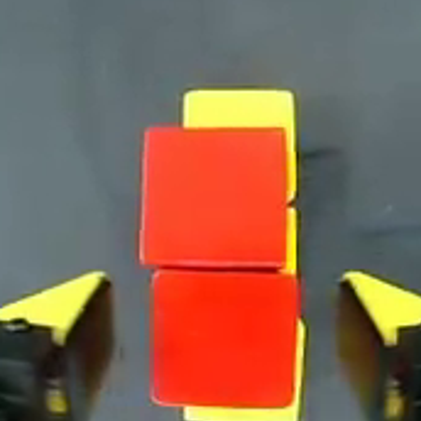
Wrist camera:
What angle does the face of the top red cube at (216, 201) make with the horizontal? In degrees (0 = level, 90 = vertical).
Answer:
1 degree.
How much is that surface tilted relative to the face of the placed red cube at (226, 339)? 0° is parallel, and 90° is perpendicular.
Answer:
3 degrees.
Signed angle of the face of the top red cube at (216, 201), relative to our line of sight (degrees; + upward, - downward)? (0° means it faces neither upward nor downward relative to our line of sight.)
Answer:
5
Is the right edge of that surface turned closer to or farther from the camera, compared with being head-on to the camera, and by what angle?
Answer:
Closer by 2 degrees.
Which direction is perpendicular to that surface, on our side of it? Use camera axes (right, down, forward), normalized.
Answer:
x=-0.05, y=-0.06, z=-1.00
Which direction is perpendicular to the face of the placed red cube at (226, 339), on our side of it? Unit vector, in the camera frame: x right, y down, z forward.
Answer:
x=-0.06, y=-0.02, z=-1.00
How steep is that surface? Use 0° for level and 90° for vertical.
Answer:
3 degrees.
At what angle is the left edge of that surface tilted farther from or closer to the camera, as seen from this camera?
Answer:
Farther by 2 degrees.
